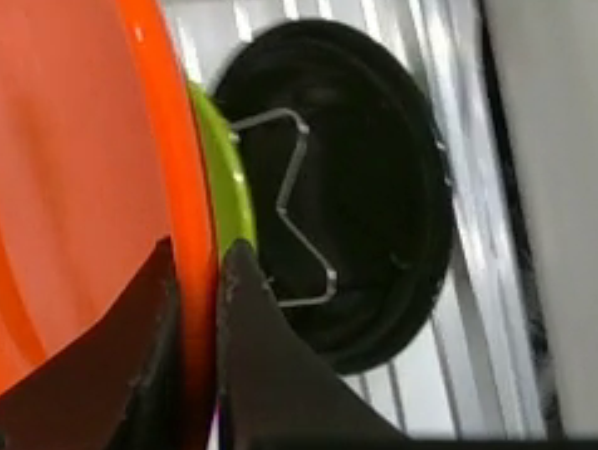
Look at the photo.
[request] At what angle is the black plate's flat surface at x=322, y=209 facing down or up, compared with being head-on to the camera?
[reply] Down by 3°
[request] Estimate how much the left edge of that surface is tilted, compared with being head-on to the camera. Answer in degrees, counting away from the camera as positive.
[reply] 32
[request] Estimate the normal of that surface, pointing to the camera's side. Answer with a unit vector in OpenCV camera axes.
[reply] x=-0.55, y=0.05, z=-0.83
